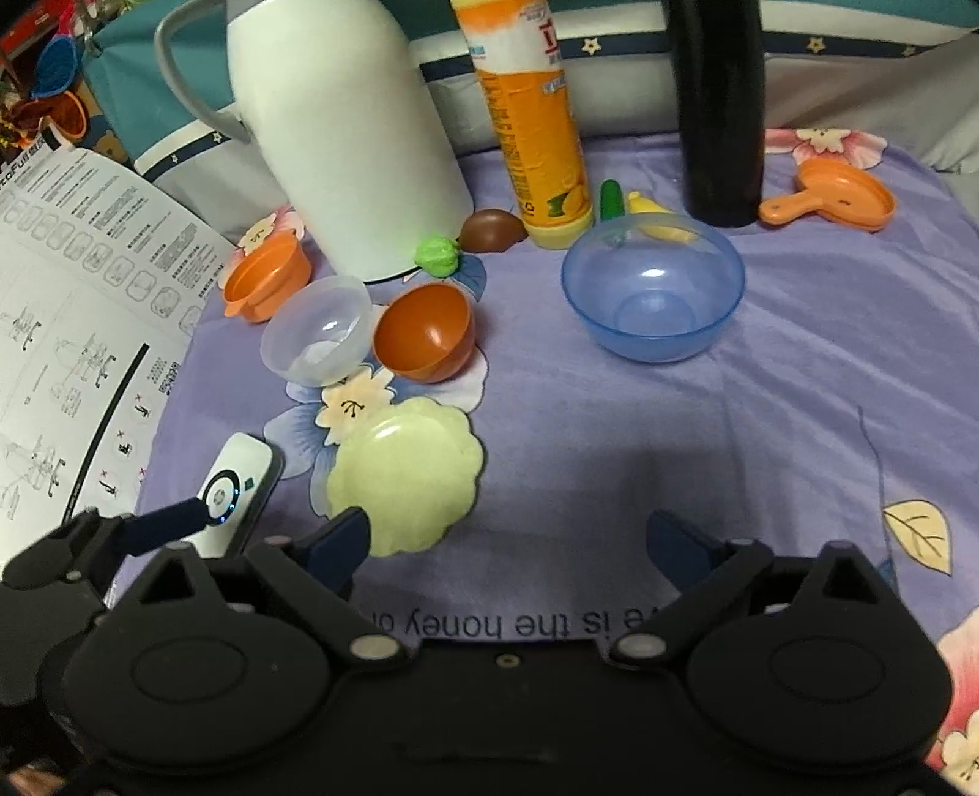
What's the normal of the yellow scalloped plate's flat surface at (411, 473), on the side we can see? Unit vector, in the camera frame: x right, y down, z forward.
(-0.30, -0.51, -0.81)

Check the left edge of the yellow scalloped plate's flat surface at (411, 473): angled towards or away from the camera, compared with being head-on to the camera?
Away.

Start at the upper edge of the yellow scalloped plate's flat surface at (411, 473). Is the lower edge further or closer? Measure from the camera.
Closer.

